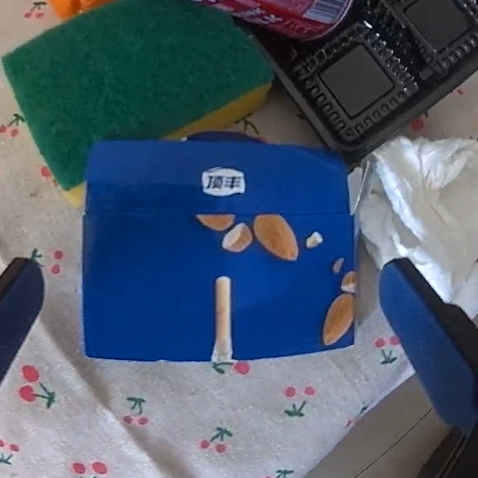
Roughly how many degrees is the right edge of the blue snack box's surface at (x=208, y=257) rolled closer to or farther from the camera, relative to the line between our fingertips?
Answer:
farther from the camera by 8°
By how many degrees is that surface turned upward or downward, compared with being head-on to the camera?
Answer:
downward by 3°
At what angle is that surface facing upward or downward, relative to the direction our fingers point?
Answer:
upward by 28°
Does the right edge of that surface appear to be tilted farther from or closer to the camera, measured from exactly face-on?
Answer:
farther from the camera
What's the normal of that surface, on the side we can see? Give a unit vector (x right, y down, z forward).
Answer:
x=0.22, y=0.01, z=-0.97
